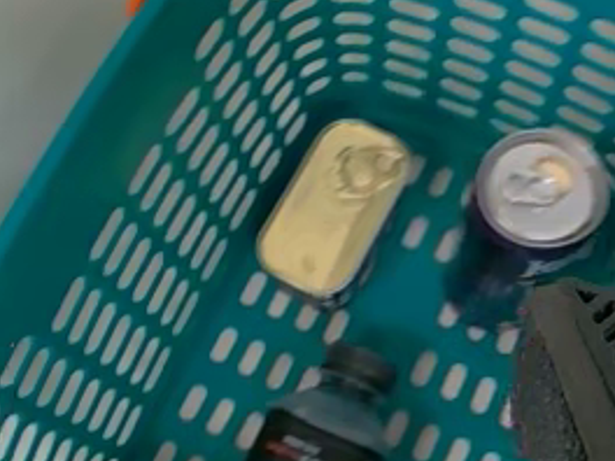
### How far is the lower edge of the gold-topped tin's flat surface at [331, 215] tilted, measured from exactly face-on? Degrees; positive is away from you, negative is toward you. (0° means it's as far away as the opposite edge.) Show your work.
Normal (right, down, forward): (-0.03, -0.33, -0.94)
Result: -20

